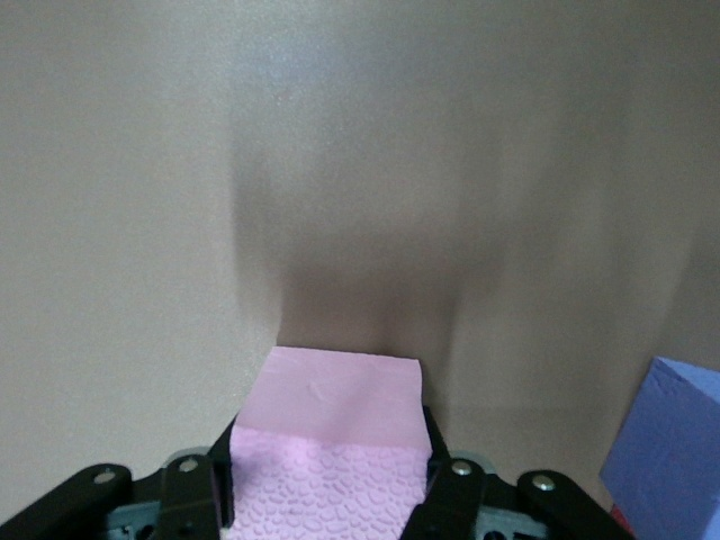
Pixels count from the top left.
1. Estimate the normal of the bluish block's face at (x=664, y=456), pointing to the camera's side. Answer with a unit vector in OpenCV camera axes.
x=-0.96, y=-0.27, z=0.08
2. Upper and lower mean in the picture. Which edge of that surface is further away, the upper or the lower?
Upper.
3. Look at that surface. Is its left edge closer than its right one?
No.
